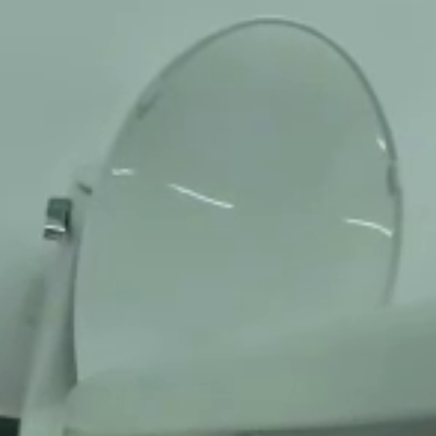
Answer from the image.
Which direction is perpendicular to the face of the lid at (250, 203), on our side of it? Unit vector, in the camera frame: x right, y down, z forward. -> [0.33, 0.05, -0.94]
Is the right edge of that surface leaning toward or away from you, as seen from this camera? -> away
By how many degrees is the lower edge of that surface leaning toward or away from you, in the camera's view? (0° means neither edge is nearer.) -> 1° away
